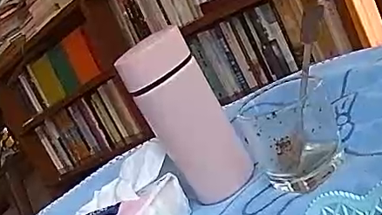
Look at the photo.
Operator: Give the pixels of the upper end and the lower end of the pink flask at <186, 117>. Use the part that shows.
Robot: <144, 39> and <231, 195>
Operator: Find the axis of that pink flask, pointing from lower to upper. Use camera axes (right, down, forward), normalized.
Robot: [-0.49, -0.83, -0.27]
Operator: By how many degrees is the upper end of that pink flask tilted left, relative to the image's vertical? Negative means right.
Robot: 29
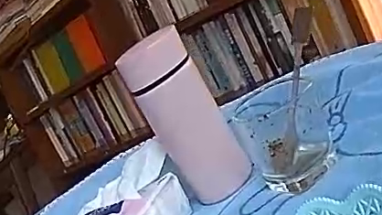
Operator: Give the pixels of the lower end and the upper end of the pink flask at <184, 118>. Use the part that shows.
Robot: <227, 196> and <144, 38>
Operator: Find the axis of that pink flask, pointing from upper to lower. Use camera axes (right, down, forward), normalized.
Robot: [0.47, 0.84, 0.28]
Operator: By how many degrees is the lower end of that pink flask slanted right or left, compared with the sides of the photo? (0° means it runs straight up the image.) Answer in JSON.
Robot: {"direction": "right", "degrees": 28}
